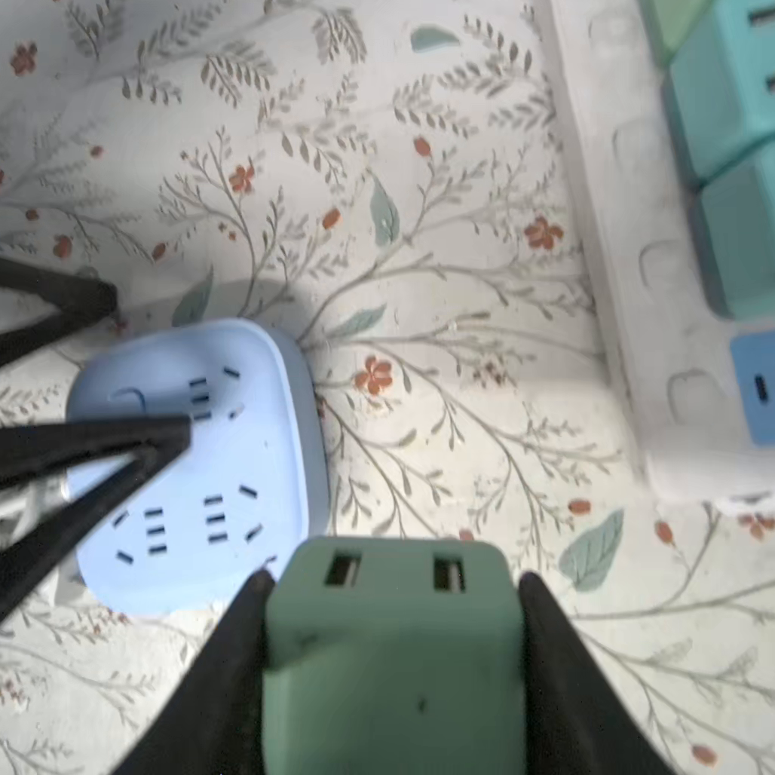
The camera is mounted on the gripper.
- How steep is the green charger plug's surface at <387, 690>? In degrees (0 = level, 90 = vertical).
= 9 deg
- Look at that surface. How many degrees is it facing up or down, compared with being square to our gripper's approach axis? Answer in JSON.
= {"direction": "up", "degrees": 31}
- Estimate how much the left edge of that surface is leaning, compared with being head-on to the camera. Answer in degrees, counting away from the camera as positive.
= 2
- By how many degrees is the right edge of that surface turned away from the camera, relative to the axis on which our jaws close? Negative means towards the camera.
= -1
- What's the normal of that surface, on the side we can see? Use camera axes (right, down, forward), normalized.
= [-0.03, 0.06, -1.00]
